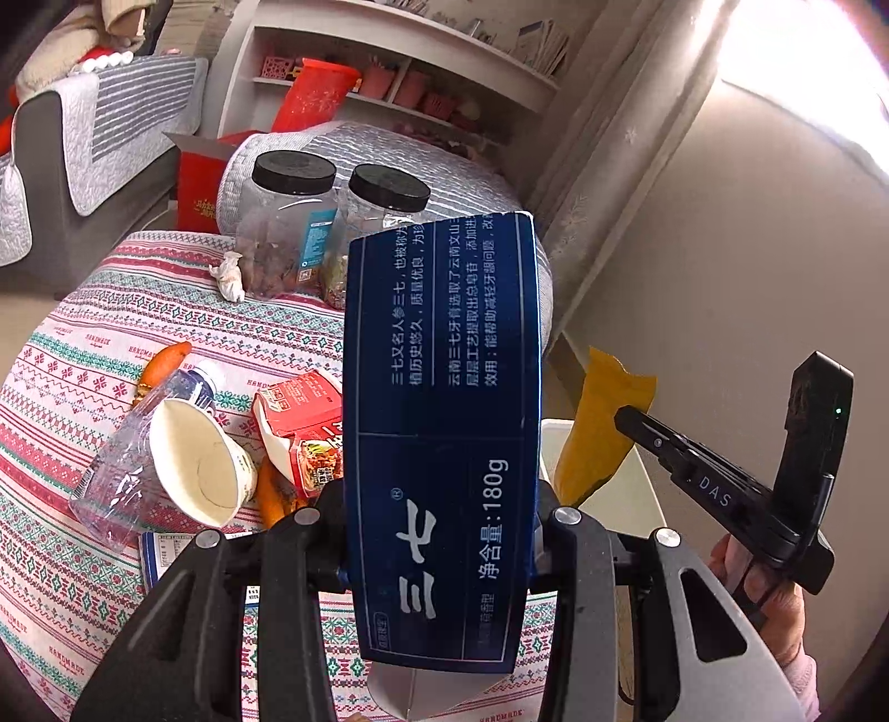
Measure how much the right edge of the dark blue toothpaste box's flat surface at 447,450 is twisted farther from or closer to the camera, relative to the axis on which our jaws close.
Closer to the camera by 12°
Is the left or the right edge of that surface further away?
The left edge
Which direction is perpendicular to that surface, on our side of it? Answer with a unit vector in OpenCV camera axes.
[-0.18, -0.10, -0.98]
